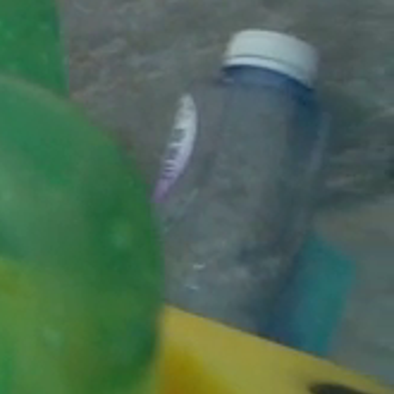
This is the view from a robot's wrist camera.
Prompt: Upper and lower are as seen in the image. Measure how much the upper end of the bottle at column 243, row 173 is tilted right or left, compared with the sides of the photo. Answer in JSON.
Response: {"direction": "right", "degrees": 12}

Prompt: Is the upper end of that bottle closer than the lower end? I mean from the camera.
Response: no

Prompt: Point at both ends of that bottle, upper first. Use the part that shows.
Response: column 272, row 31 and column 213, row 319

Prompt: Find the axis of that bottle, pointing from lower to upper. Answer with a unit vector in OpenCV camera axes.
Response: (0.24, -0.93, 0.29)

